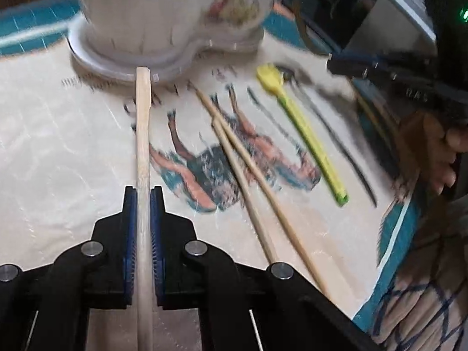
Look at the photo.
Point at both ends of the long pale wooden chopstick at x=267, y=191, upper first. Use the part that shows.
x=196, y=86 and x=326, y=300
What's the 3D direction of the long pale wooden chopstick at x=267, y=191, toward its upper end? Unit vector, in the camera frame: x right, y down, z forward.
x=-0.53, y=-0.84, z=0.14
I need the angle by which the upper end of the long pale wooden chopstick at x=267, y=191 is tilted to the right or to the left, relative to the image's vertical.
Left by 31 deg
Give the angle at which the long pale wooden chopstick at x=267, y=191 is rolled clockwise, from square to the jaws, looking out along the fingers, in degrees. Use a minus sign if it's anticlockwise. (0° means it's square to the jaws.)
-34
